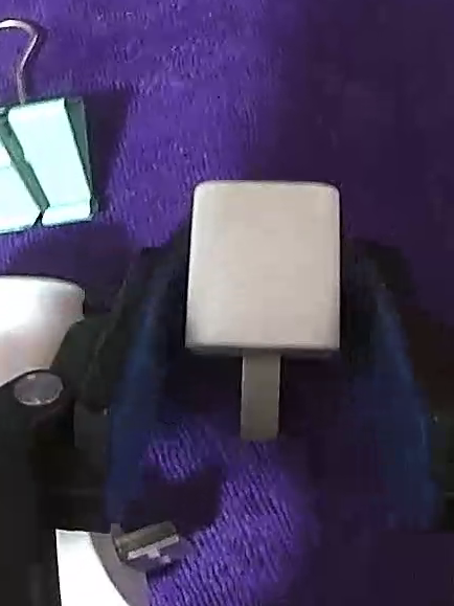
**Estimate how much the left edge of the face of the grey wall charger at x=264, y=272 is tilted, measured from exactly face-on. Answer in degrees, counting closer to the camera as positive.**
0

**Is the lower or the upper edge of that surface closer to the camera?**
The lower edge.

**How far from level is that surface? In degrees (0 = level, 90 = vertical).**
4°.

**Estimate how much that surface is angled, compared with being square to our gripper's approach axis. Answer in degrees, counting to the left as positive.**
1

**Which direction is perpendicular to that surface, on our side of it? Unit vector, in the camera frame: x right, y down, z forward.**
x=-0.06, y=-0.10, z=-0.99

